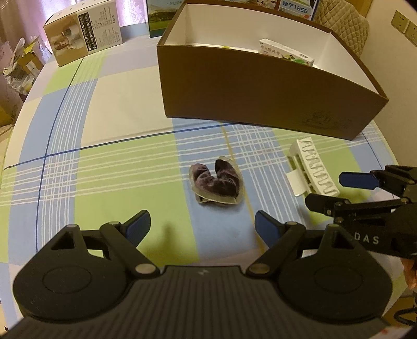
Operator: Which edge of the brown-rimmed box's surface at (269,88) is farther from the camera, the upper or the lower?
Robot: Lower
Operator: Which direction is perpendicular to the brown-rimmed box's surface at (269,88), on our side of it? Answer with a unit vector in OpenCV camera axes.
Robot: x=-0.05, y=0.90, z=-0.44
